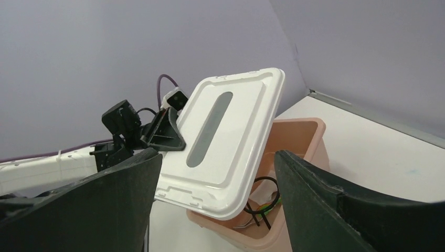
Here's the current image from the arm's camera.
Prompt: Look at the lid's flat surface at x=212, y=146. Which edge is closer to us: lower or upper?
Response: lower

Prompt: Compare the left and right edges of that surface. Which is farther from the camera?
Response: left

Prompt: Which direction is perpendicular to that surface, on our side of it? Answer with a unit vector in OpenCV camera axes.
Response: x=-0.49, y=-0.60, z=-0.63

